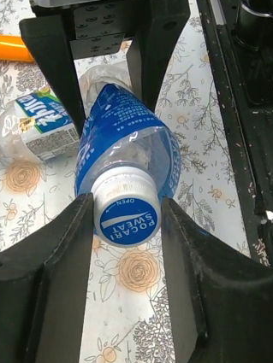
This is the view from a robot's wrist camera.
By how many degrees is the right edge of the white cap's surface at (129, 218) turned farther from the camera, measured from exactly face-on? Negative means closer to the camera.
6
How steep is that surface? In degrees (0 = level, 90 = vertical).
52°
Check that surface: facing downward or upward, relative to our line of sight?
downward
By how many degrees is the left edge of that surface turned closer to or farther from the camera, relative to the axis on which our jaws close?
closer to the camera by 5°
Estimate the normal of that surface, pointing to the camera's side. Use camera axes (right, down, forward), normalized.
[0.10, 0.49, -0.87]
